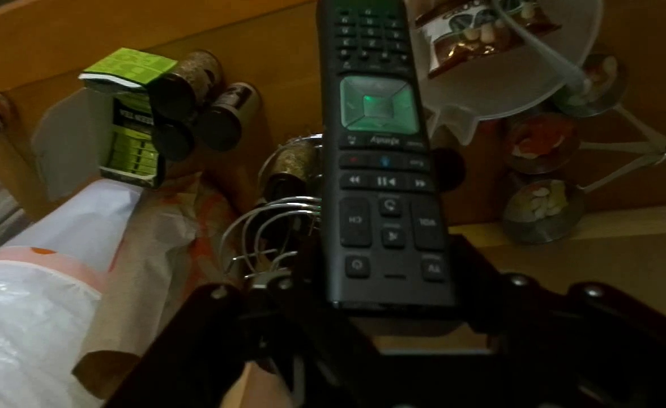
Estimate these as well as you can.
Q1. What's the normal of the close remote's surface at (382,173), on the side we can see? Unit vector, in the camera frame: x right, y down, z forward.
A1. (0.12, -0.54, -0.83)

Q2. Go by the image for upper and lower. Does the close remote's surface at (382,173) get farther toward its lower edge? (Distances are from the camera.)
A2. No.

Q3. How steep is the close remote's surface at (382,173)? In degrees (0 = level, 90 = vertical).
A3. 70 degrees.

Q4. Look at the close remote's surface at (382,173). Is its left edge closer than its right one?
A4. Yes.

